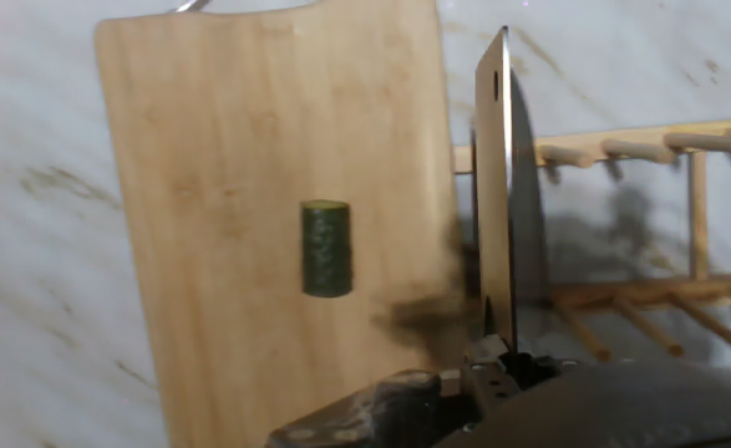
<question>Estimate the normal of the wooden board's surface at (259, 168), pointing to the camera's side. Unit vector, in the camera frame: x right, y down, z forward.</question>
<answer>(-0.09, 0.16, -0.98)</answer>
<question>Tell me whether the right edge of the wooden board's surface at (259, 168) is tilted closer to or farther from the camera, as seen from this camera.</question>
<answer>Closer.</answer>
